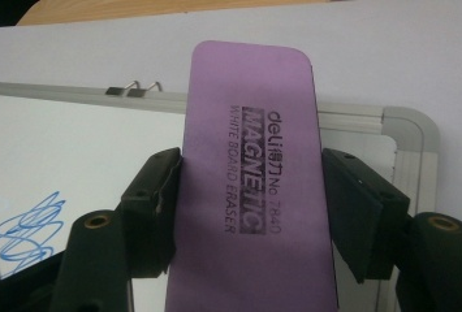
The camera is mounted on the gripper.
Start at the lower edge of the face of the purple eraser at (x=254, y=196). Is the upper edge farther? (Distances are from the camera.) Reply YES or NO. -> YES
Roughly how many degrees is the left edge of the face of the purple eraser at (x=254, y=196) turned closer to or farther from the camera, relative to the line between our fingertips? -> closer to the camera by 1°
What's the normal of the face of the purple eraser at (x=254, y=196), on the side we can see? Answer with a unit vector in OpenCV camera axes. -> [0.05, -0.39, -0.92]
